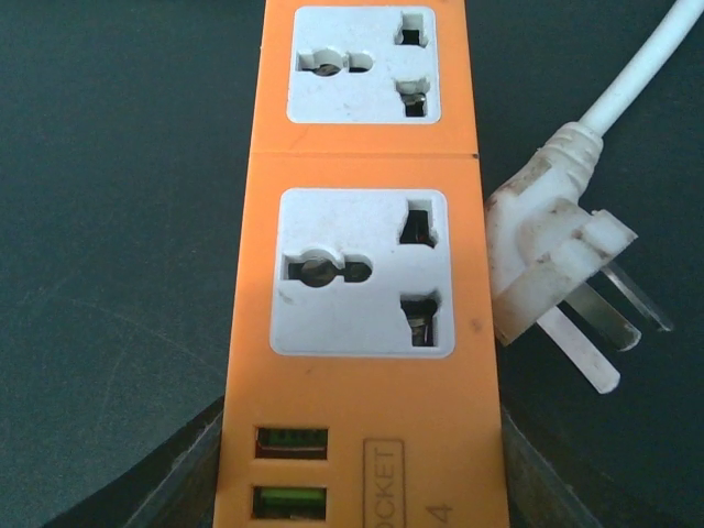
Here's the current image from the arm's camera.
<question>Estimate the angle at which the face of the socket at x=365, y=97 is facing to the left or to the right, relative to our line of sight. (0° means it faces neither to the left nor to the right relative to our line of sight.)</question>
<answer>Right by 2°</answer>
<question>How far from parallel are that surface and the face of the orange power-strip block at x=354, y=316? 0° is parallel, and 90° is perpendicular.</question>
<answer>1°</answer>
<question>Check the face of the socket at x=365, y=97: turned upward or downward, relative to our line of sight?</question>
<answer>Up</answer>
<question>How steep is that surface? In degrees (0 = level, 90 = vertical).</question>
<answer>14°</answer>
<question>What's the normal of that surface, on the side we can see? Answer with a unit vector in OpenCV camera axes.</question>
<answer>x=0.01, y=-0.29, z=-0.96</answer>
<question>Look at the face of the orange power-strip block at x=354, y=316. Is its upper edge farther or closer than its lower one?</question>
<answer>Farther</answer>
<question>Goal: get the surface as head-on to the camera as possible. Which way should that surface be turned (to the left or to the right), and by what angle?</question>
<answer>0°</answer>
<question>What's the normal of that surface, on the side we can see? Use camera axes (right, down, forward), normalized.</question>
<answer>x=0.00, y=-0.30, z=-0.95</answer>
